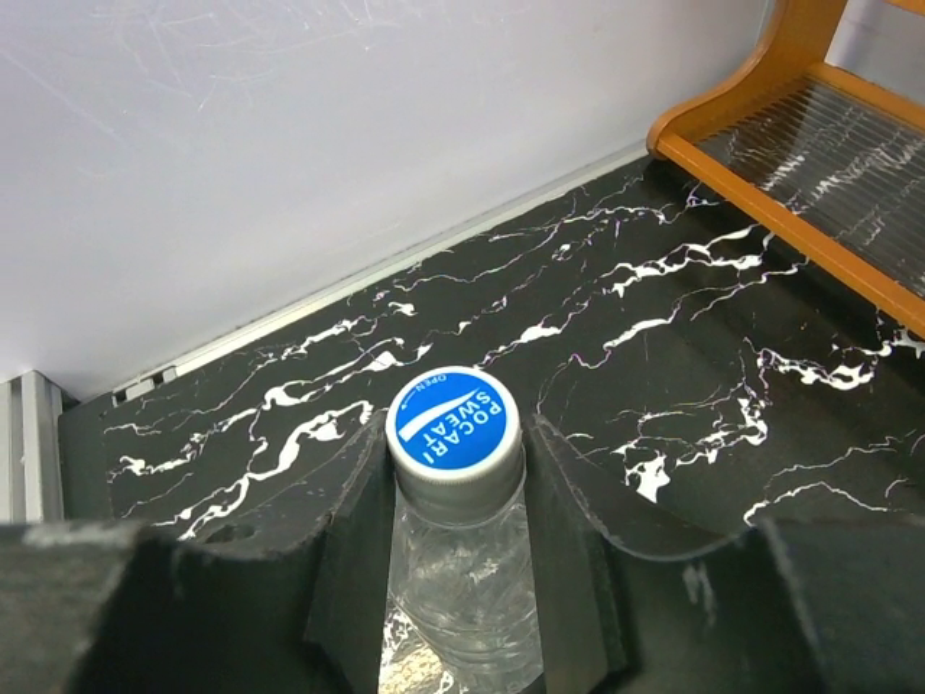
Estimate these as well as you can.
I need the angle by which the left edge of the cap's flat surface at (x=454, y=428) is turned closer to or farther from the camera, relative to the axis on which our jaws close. farther from the camera by 5 degrees
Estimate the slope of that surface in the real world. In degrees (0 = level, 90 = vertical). 3 degrees
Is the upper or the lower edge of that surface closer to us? the lower edge
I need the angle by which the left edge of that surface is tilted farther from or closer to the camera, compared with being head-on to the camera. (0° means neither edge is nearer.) farther from the camera by 7 degrees
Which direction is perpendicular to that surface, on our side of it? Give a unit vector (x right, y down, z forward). (-0.10, -0.57, -0.81)
